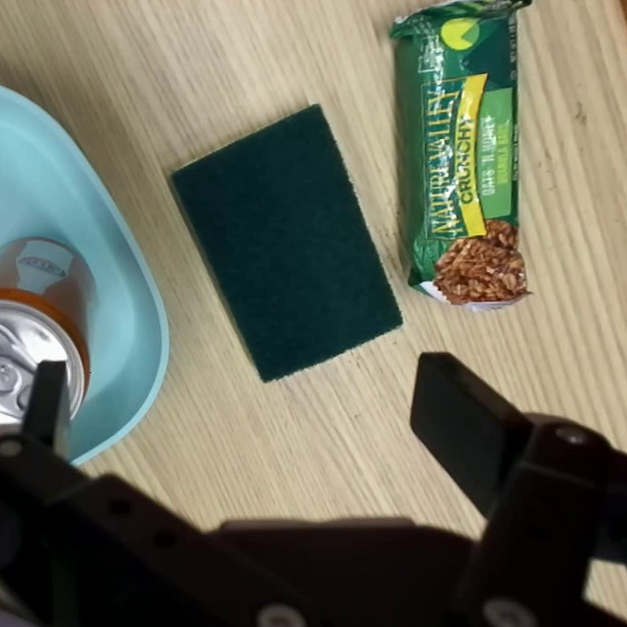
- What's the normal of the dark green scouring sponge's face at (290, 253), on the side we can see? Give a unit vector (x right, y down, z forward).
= [0.26, 0.28, -0.92]
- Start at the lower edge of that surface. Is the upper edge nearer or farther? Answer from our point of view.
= Nearer.
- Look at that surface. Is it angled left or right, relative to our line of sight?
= Right.
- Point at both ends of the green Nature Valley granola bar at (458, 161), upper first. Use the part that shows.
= (451, 1) and (464, 309)
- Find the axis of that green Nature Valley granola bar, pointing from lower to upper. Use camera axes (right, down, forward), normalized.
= [-0.10, -0.94, -0.34]
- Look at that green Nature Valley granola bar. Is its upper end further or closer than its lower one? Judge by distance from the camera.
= Closer.
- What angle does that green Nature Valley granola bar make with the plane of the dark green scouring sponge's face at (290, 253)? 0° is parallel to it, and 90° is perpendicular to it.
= 1°.
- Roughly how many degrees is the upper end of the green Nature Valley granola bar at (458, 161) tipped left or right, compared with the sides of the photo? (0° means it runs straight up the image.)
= Left by 2°.
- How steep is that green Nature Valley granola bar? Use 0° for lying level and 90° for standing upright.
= 0°.
